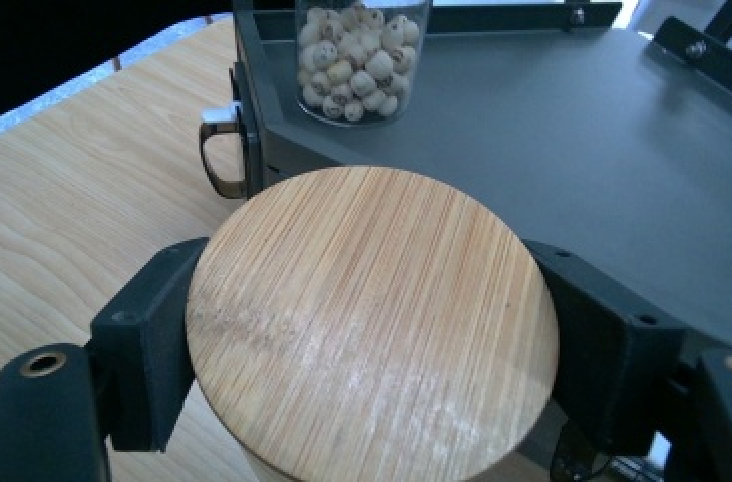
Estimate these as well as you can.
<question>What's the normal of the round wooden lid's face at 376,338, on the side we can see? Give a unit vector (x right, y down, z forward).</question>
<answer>x=0.11, y=-0.58, z=-0.81</answer>
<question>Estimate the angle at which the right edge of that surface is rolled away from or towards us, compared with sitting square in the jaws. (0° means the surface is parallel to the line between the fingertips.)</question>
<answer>Away by 1°.</answer>
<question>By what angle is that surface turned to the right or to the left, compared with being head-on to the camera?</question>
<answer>Right by 8°.</answer>
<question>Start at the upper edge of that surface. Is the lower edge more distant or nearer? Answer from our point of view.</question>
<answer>Nearer.</answer>
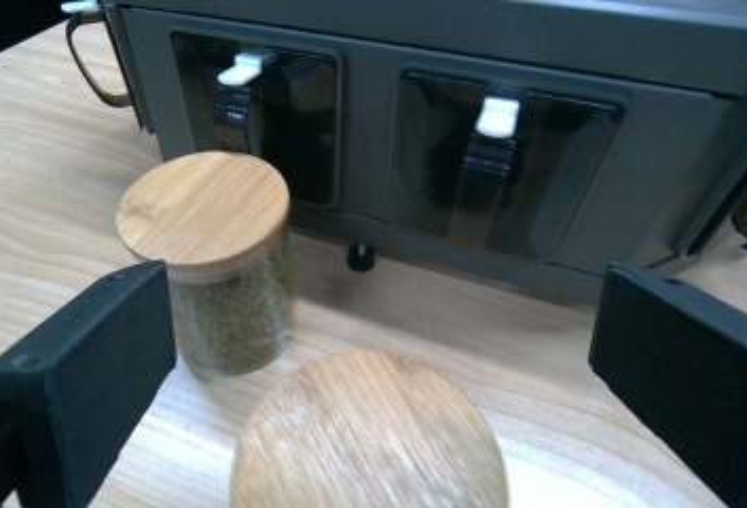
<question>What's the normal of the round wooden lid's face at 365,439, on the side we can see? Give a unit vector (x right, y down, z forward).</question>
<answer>x=0.05, y=-0.67, z=-0.74</answer>
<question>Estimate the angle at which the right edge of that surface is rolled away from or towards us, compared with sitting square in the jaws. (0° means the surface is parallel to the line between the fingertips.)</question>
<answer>Towards by 1°.</answer>
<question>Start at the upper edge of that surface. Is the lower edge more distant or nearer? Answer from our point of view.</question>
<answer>Nearer.</answer>
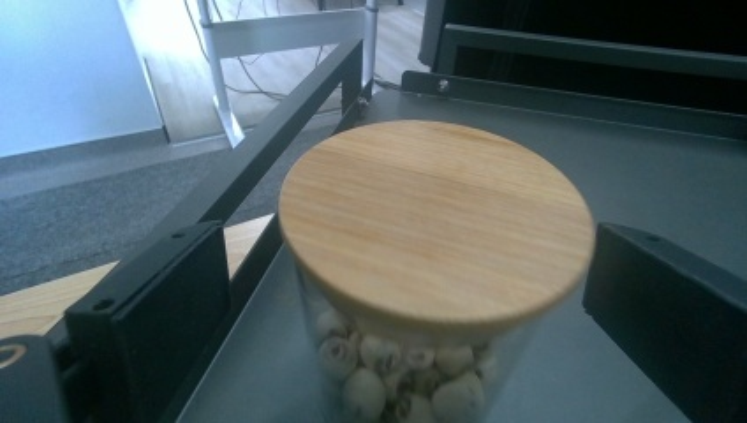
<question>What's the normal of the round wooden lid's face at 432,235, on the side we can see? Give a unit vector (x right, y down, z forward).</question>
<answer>x=0.03, y=-0.76, z=-0.65</answer>
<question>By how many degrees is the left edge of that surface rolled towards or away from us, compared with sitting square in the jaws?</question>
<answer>Towards by 2°.</answer>
